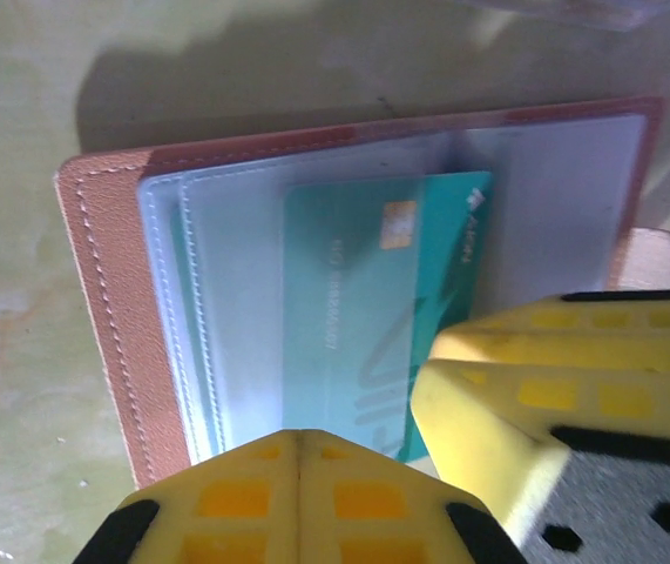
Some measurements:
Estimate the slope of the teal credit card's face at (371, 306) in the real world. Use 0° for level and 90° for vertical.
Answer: 1°
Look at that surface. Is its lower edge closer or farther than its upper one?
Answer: farther
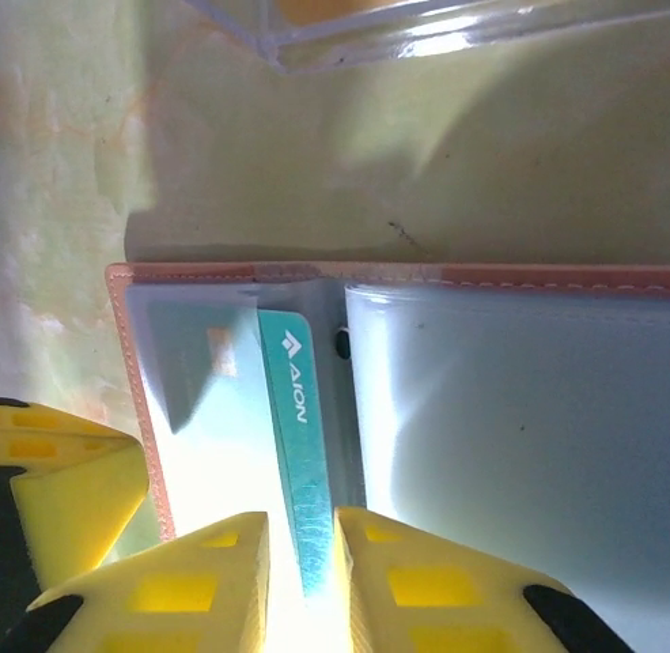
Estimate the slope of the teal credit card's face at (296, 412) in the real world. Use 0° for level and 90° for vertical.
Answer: 0°
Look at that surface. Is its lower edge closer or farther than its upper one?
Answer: farther
